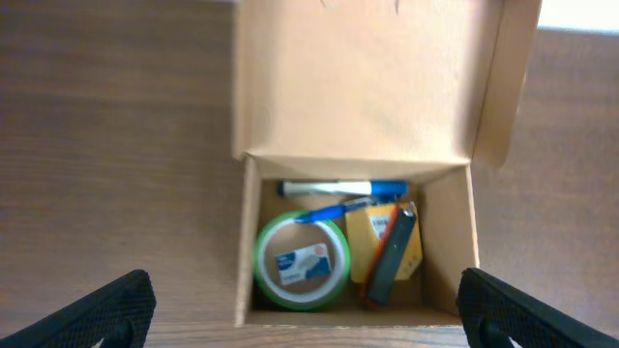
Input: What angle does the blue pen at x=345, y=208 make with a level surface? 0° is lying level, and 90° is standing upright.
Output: 20 degrees
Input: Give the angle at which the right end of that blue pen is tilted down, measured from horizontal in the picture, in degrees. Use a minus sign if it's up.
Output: -15
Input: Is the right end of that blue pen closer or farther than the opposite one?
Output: Farther
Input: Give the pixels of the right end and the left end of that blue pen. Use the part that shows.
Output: x=396, y=194 and x=295, y=221
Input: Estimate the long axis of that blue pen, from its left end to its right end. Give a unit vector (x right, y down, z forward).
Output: x=0.88, y=-0.17, z=0.45
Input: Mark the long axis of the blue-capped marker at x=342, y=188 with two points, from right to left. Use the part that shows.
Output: x=408, y=188 and x=278, y=188
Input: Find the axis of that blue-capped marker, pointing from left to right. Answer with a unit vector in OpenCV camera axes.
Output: x=1.00, y=0.00, z=-0.06
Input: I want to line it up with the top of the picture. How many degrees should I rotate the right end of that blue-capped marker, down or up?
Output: 0 degrees
